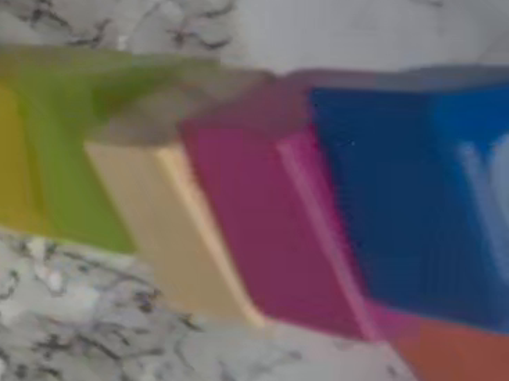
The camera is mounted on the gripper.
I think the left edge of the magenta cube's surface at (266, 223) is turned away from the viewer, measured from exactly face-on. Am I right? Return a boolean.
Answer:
true
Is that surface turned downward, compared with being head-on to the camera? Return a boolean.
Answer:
true
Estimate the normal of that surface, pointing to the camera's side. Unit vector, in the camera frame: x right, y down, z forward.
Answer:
[-0.53, 0.38, -0.76]
